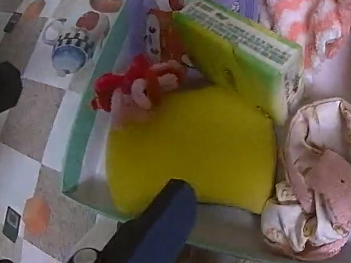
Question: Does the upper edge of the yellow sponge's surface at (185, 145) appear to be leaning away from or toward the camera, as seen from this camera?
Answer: Away

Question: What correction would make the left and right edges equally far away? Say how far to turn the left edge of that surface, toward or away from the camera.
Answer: Turn it toward the camera by 21 degrees

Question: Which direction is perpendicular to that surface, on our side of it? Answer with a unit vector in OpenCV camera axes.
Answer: (-0.37, -0.28, -0.89)

